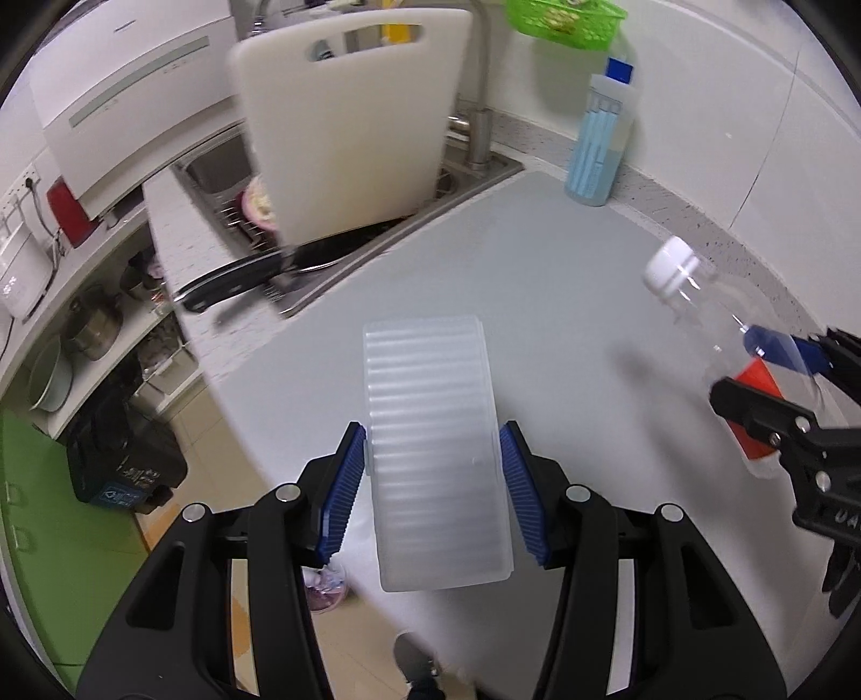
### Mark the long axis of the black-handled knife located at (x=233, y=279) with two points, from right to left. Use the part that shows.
(x=292, y=256) and (x=176, y=306)

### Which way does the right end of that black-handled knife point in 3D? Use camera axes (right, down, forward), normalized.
[0.68, -0.44, 0.59]

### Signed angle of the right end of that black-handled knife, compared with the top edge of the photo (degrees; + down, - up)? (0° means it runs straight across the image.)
-23

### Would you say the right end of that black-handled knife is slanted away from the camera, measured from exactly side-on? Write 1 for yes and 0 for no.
1

